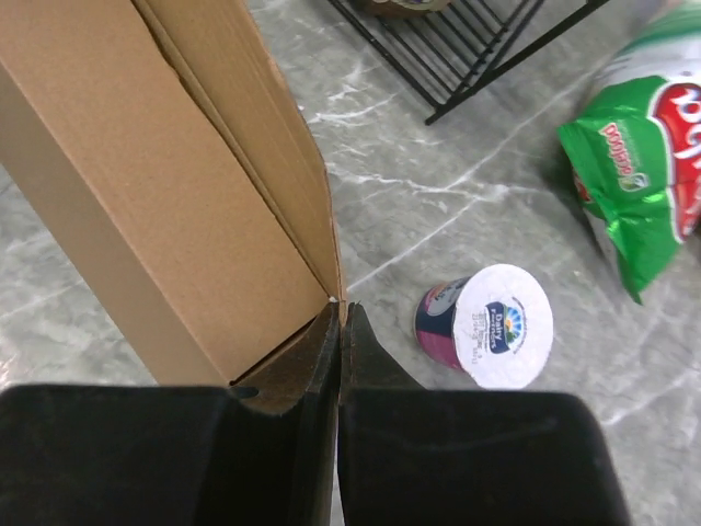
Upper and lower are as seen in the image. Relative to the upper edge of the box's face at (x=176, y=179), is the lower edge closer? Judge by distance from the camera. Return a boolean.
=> true
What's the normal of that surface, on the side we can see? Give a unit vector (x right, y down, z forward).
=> (0.45, -0.19, -0.87)
